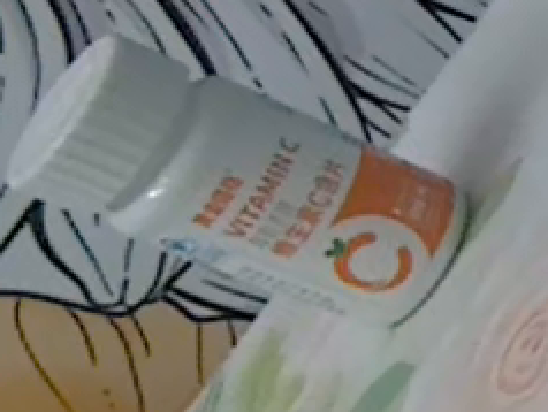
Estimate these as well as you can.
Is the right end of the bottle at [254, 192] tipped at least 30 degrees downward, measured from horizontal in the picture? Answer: No
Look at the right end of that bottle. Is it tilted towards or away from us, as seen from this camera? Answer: Away
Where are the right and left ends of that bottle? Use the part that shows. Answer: [446, 266] and [34, 106]
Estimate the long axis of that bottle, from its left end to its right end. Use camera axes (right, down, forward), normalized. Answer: [0.89, 0.43, 0.15]
